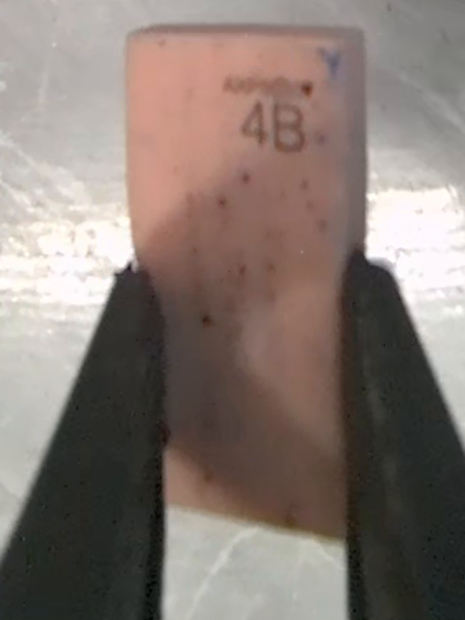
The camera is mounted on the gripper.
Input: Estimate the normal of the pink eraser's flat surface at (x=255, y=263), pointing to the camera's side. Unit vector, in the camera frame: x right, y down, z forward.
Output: x=-0.25, y=0.33, z=-0.91
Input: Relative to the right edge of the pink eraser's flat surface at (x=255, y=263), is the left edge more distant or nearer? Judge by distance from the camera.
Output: more distant
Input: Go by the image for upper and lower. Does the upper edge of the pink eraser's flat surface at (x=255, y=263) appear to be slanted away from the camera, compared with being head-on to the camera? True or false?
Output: false
